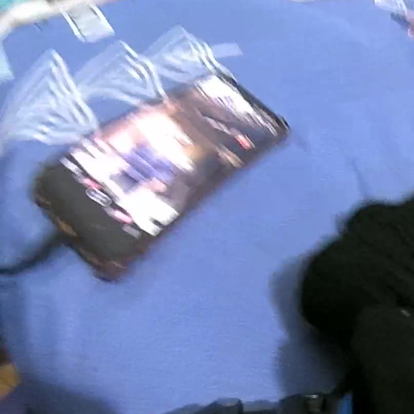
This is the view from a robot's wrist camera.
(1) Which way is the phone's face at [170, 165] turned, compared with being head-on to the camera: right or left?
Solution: right
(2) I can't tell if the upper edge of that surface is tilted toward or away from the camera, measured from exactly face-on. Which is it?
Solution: away
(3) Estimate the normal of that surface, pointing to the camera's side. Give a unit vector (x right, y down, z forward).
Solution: (0.22, -0.61, -0.76)
